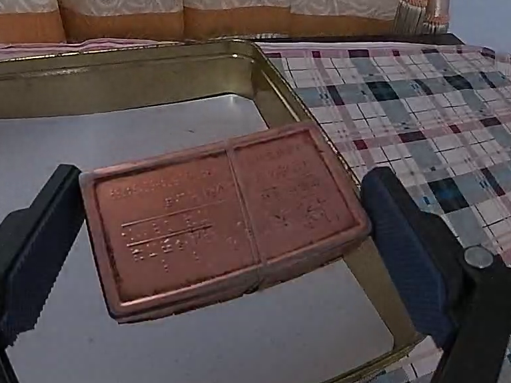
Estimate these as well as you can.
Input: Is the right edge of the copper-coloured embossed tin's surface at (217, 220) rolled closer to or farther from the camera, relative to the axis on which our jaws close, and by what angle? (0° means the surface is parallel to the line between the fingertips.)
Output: 5 degrees farther
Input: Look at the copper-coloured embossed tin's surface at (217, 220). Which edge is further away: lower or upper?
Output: Upper
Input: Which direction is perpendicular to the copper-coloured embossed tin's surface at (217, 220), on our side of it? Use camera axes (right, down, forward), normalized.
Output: [0.16, -0.42, -0.89]
